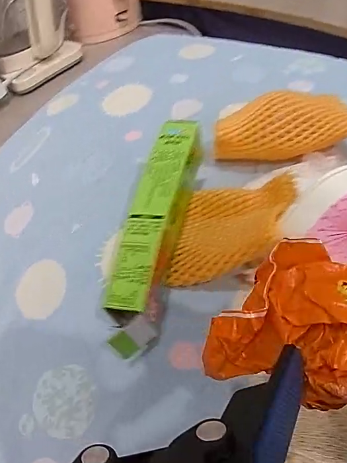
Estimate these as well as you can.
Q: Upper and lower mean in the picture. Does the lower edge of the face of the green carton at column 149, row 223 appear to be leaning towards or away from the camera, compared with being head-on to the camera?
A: Towards the camera
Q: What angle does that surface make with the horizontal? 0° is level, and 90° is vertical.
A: 9 deg
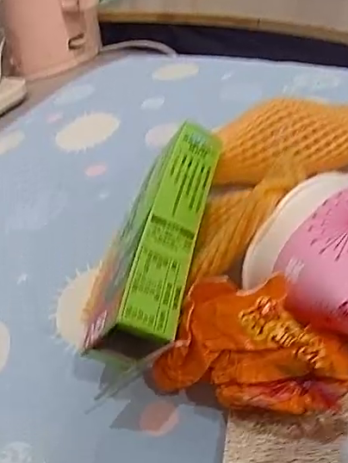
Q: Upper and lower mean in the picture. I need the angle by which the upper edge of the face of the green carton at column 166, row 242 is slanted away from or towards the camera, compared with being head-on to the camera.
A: 41 deg away from the camera
